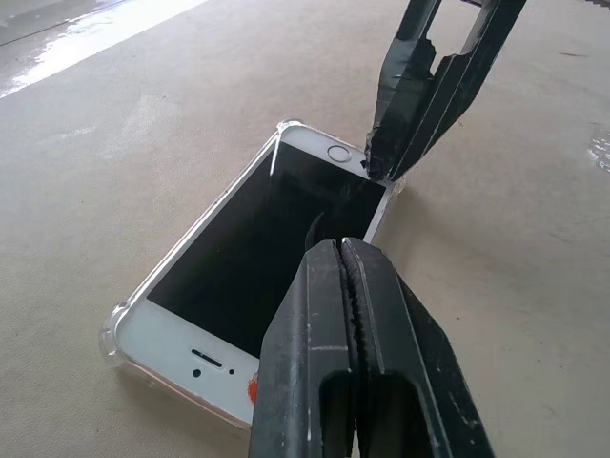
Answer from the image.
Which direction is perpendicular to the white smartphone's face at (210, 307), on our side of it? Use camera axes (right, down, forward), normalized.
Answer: (0.15, -0.58, -0.80)
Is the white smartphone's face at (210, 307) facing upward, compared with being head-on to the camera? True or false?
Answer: true
